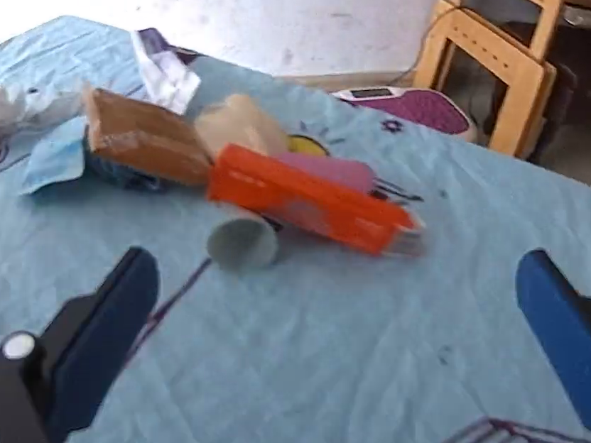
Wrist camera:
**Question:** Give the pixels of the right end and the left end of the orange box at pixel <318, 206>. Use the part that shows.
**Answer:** <424, 244> and <213, 166>

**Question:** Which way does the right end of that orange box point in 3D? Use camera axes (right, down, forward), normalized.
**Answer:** [0.93, 0.34, 0.16]

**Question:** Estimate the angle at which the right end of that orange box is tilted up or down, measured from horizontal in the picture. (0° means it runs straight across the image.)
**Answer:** Down by 20 deg.

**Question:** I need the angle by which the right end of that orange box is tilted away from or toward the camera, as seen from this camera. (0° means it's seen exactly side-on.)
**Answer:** Away from the camera by 12 deg.

